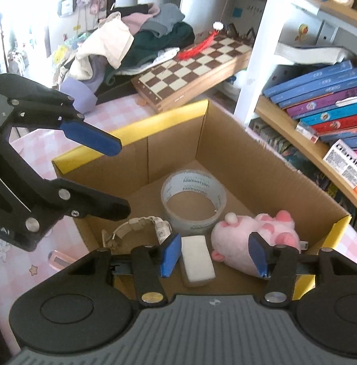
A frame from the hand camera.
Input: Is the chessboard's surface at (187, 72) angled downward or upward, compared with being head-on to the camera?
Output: Up
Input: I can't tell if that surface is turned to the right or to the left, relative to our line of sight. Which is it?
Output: Left
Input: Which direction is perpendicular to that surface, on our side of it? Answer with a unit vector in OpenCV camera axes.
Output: (-0.30, -0.39, -0.87)
